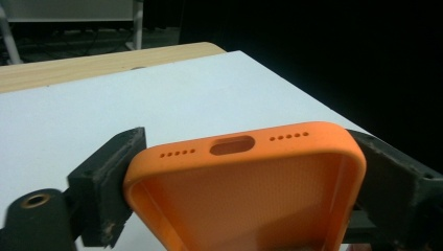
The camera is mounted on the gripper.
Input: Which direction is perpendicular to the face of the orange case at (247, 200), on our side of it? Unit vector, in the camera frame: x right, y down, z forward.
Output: x=0.00, y=0.64, z=-0.77
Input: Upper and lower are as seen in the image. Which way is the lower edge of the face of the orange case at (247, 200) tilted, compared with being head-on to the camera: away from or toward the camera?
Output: away
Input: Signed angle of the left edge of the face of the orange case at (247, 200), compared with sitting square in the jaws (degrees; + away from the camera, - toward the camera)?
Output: 0
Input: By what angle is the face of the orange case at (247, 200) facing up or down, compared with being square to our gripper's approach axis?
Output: 22° down
